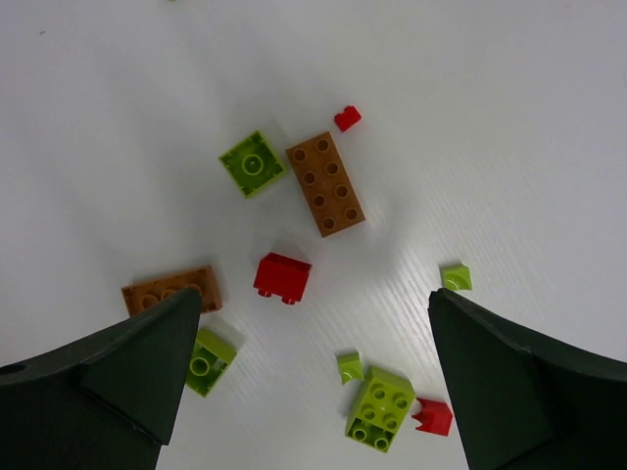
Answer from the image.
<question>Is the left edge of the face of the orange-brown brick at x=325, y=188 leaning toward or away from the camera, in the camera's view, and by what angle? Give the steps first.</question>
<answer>Normal (right, down, forward): [-0.08, 0.10, -0.99]
Result: 3 degrees away</answer>
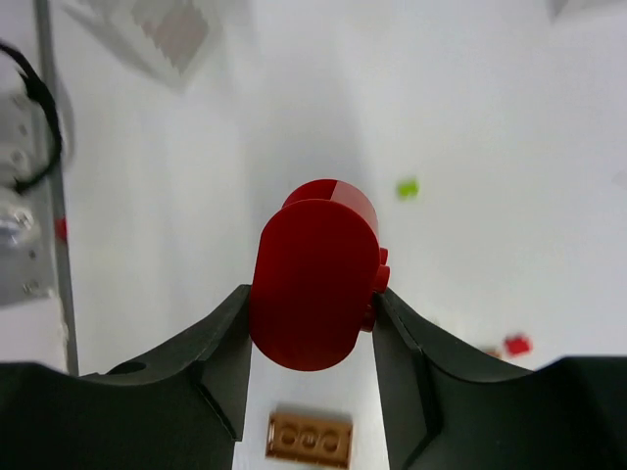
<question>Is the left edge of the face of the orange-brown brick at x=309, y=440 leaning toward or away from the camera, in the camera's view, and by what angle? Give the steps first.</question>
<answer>Normal (right, down, forward): [-0.12, -0.24, -0.96]
Result: 8 degrees away</answer>
